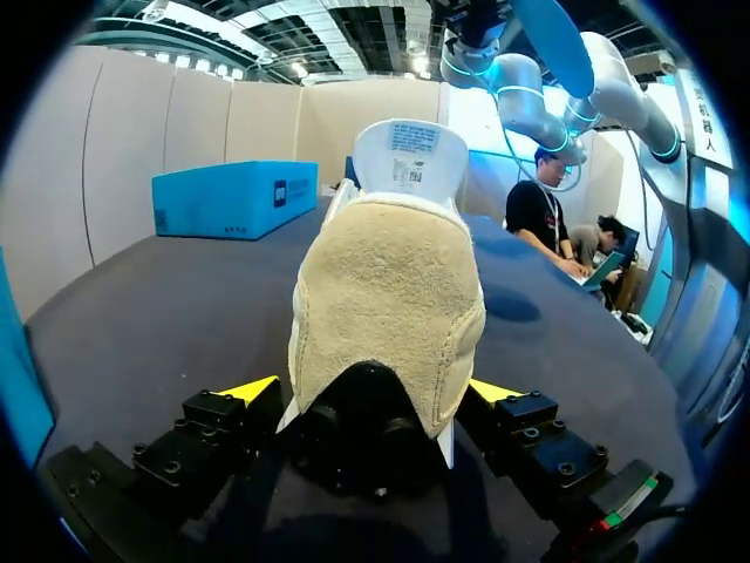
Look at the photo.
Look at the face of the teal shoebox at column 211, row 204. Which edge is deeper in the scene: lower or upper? Lower.
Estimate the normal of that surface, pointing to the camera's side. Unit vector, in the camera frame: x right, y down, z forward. [-0.07, 0.45, -0.89]
